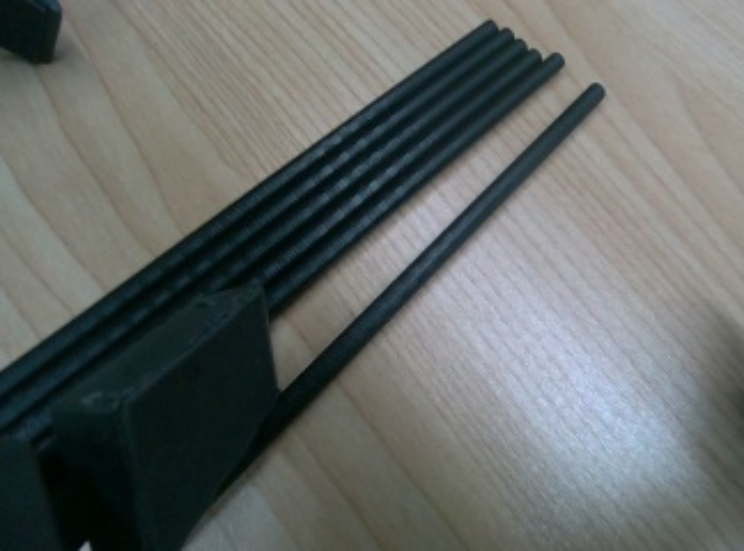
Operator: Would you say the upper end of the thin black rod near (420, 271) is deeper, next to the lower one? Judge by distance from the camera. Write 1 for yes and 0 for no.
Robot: 1
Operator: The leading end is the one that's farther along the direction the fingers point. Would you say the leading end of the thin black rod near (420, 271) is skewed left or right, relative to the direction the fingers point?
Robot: Right.
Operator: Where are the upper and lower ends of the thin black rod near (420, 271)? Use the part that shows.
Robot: (601, 87) and (229, 466)
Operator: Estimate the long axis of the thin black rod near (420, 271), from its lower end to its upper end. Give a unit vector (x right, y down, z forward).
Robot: x=0.70, y=-0.70, z=0.13
